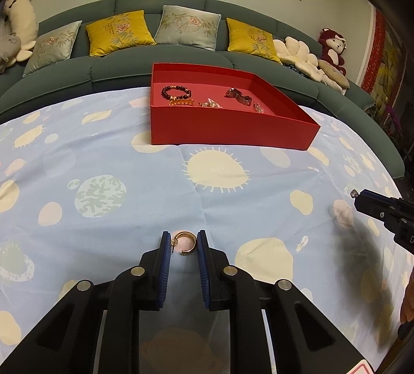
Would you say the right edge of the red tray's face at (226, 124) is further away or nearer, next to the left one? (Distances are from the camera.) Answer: Further away
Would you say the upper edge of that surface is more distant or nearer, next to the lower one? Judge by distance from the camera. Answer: Nearer
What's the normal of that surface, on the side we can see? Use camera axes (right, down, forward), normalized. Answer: x=0.21, y=0.78, z=-0.58
